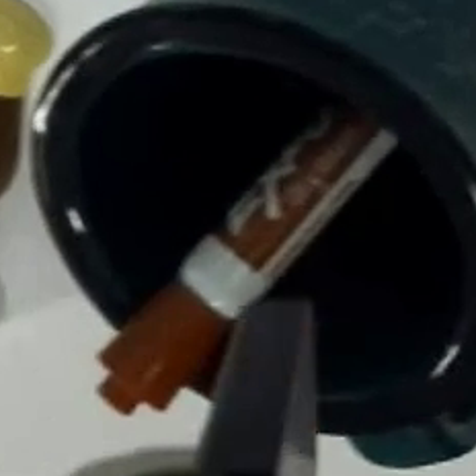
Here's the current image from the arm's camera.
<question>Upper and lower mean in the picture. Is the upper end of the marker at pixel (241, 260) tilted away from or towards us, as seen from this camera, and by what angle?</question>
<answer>towards us by 8 deg</answer>
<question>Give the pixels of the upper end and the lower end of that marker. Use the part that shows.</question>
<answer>(366, 116) and (111, 408)</answer>
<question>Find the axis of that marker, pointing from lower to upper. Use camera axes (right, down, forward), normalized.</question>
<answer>[0.65, -0.75, -0.13]</answer>
